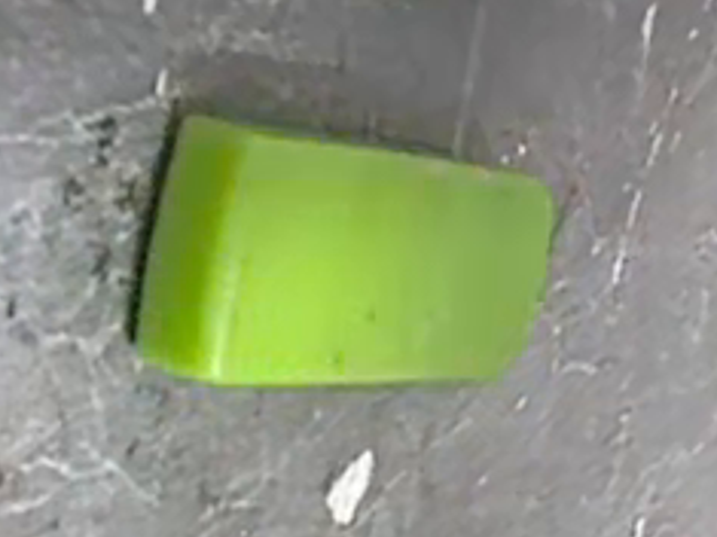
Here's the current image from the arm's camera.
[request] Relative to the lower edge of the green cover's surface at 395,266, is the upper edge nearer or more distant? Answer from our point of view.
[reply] nearer
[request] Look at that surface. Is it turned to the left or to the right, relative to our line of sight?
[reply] right
